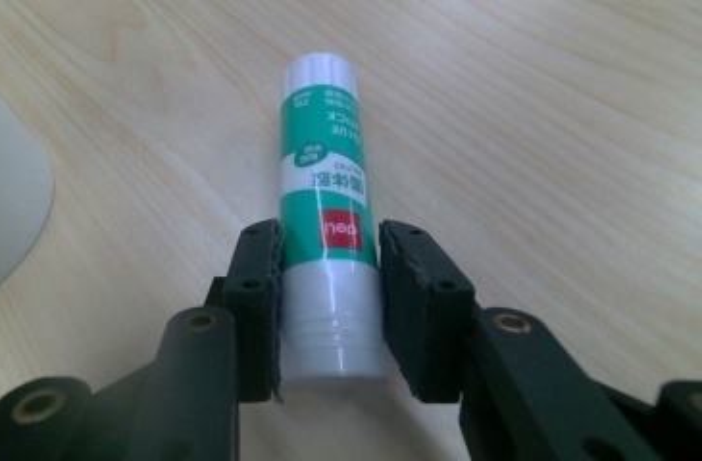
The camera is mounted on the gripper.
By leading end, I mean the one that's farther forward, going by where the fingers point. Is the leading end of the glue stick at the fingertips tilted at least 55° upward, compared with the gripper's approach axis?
No
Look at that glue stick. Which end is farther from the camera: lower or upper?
Upper
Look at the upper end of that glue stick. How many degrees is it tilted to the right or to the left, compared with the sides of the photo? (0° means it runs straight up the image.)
3° left
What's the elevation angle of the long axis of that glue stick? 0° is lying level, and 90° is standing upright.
1°
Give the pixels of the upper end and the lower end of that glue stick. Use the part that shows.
(318, 53) and (332, 388)
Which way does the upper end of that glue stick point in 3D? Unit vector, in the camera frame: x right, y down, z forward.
x=-0.07, y=-0.89, z=0.45
